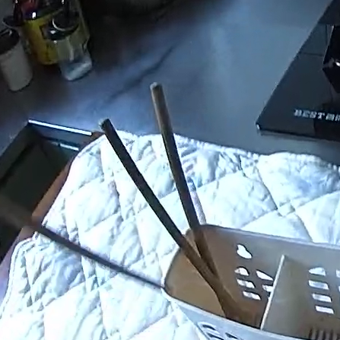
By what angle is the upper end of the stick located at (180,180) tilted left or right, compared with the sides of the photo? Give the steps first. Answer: Ends: upper (154,83); lower (213,276)
Result: 17 deg left
